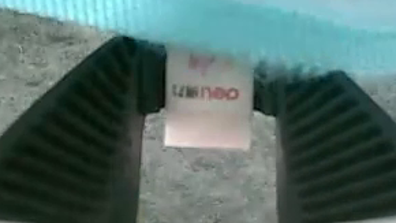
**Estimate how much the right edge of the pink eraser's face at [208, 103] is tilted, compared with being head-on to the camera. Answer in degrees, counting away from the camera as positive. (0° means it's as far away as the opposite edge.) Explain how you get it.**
Normal (right, down, forward): (-0.11, 0.44, -0.89)
Result: -6

